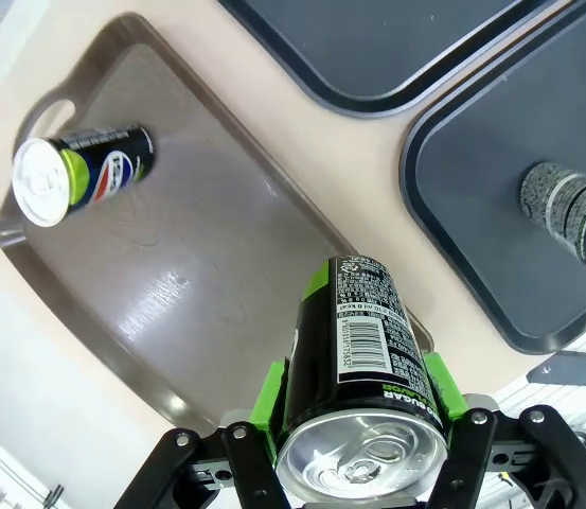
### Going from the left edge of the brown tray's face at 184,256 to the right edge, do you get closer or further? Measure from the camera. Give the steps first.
Normal (right, down, forward): [-0.14, 0.40, -0.91]
Result: Closer

